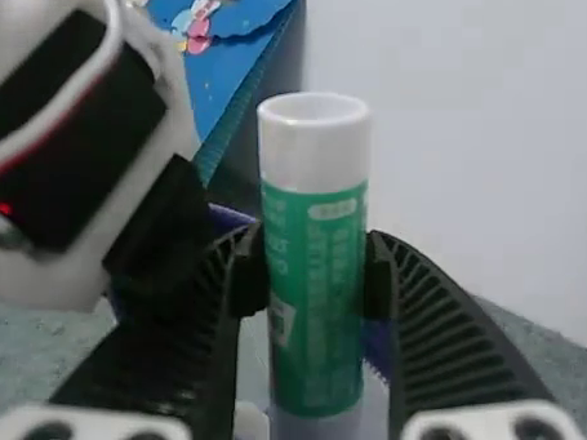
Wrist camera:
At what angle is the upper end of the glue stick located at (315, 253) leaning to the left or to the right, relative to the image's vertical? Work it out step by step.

Ends: upper (313, 92); lower (317, 437)
Result: 1° left

